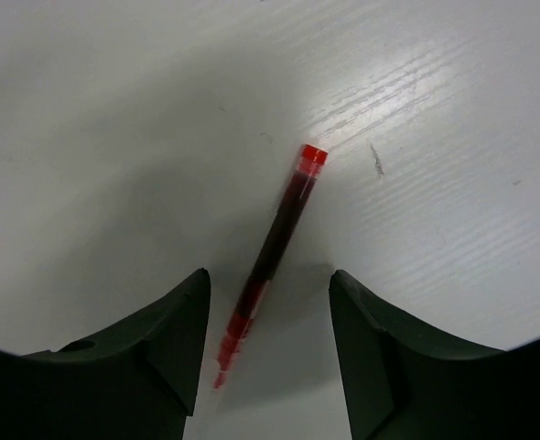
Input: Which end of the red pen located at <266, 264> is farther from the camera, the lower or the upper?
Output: Lower
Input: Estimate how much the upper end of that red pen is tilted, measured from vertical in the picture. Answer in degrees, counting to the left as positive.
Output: -24
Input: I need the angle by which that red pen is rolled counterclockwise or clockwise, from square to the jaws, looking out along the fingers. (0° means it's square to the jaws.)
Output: 27° CW
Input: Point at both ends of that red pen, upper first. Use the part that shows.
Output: <317, 148> and <211, 388>
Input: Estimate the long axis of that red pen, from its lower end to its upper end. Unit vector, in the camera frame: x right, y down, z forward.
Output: x=0.39, y=-0.90, z=-0.22
